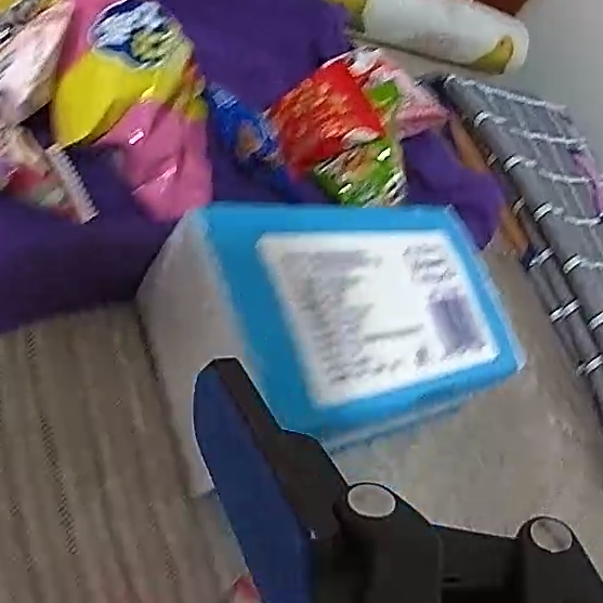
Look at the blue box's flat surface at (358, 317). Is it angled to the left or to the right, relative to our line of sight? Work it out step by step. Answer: Normal (right, down, forward): (0.57, -0.47, -0.68)
Result: to the right
